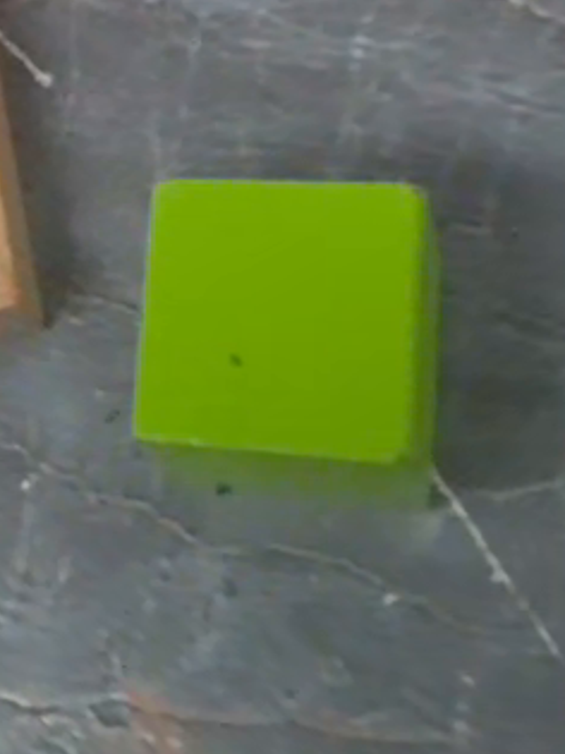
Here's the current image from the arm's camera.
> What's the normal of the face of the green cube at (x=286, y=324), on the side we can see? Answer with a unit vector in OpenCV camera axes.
[-0.13, -0.20, -0.97]
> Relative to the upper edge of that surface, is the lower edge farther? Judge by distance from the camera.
no
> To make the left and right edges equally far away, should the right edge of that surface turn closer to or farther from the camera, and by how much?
turn it 8 degrees farther from the camera
